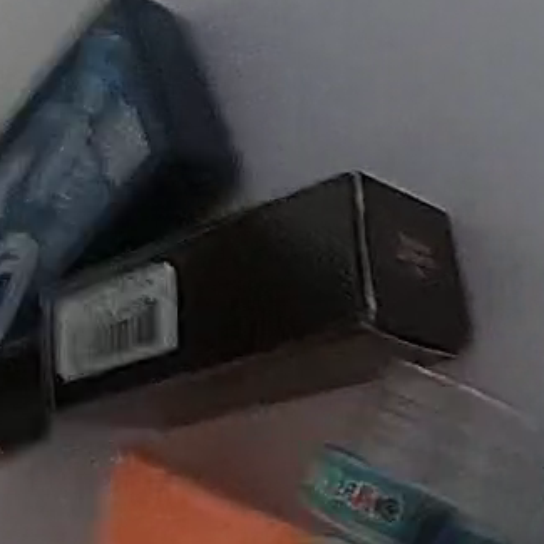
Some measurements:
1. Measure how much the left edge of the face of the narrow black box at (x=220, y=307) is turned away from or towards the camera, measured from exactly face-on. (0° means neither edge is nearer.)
45° away from the camera.
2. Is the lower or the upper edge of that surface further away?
The upper edge.
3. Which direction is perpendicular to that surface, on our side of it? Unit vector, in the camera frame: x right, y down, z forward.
[-0.66, -0.14, -0.73]
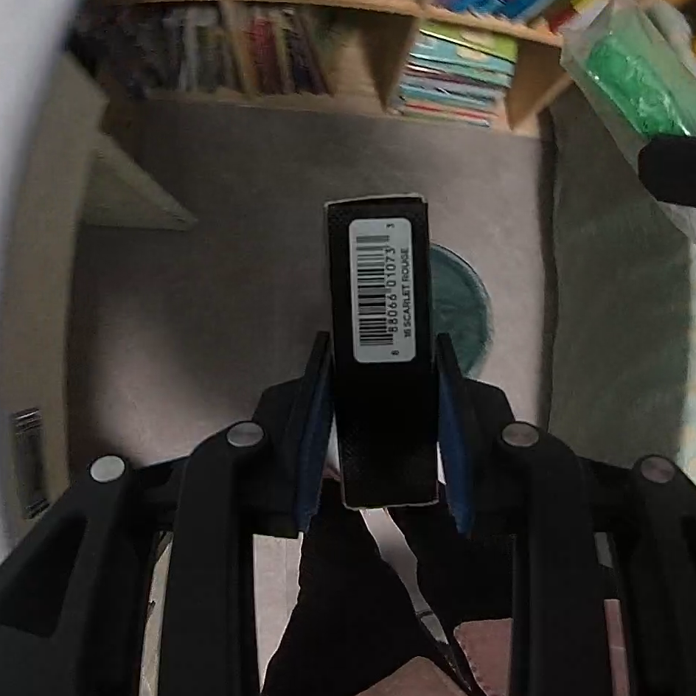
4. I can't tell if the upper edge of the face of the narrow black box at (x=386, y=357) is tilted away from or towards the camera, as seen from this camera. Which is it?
Towards the camera.
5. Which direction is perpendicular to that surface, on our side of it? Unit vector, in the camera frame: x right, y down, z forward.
[-0.05, 0.29, -0.96]
